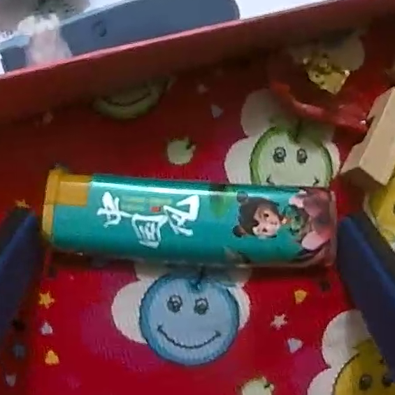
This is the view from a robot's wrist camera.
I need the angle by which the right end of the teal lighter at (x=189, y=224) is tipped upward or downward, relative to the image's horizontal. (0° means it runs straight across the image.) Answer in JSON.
{"direction": "down", "degrees": 3}
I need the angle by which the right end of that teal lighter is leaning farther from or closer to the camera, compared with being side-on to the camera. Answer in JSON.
{"direction": "none", "degrees": 0}
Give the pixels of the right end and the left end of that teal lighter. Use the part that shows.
(x=335, y=227) and (x=42, y=211)
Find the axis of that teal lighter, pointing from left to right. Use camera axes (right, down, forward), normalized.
(1.00, 0.06, 0.01)
